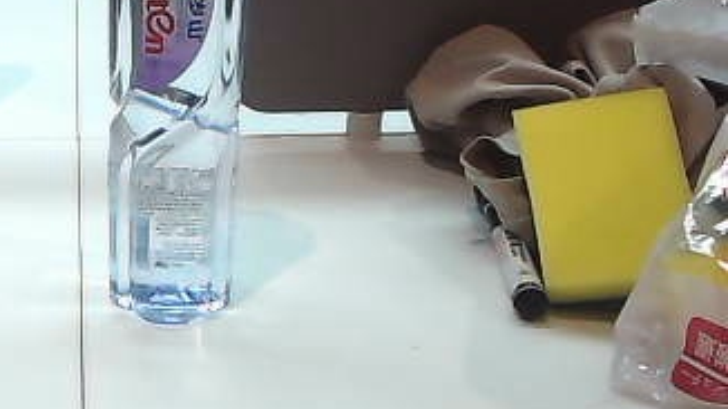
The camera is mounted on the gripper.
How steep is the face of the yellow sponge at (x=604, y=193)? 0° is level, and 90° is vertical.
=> 46 degrees
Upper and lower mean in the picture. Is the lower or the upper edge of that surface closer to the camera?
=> Lower
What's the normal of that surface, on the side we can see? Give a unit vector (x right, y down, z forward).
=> x=-0.24, y=-0.39, z=-0.89
